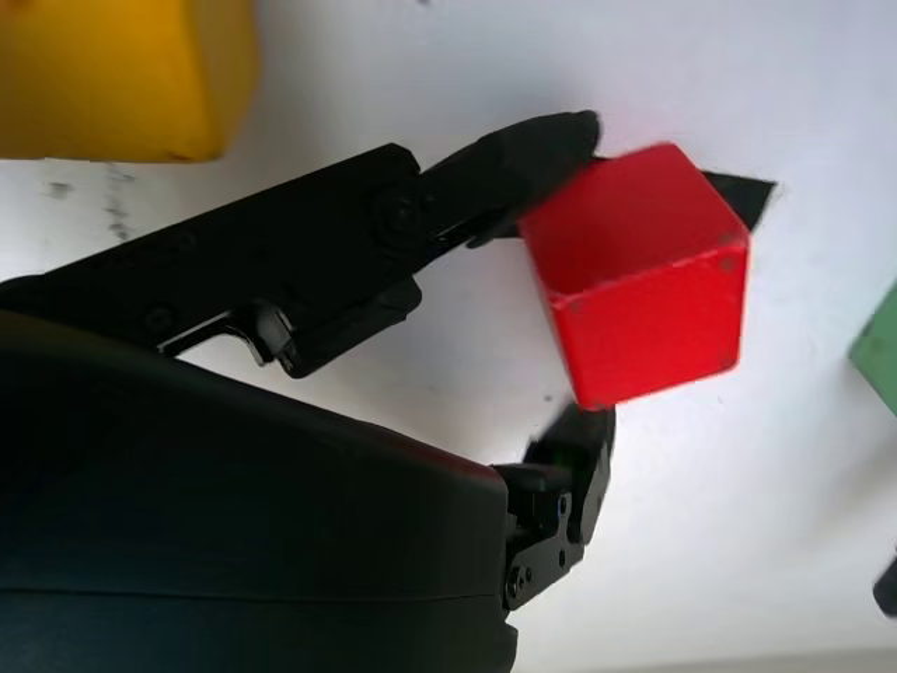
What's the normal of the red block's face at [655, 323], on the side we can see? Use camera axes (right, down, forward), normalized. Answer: (0.10, 0.72, -0.69)
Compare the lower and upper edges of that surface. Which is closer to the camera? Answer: the upper edge
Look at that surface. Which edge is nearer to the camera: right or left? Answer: the left edge
